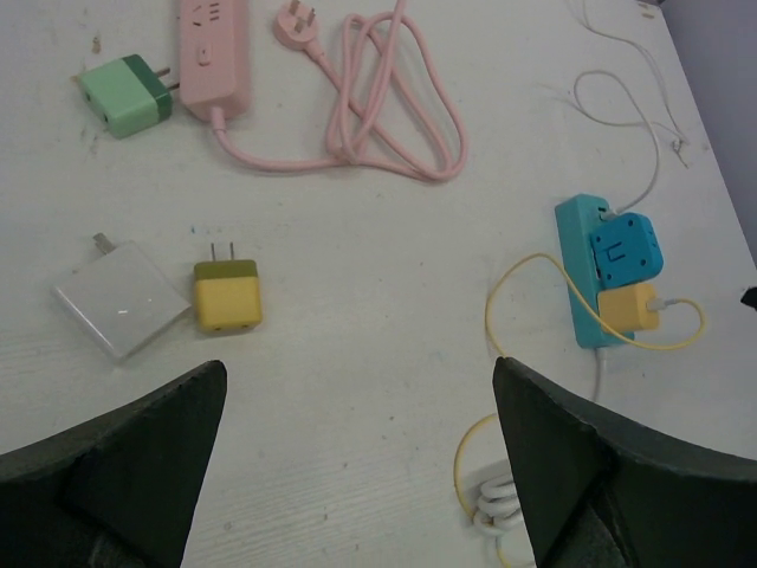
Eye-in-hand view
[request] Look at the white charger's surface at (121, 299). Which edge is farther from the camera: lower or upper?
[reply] Upper.
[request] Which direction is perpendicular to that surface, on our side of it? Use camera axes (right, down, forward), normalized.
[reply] x=0.39, y=-0.27, z=-0.88
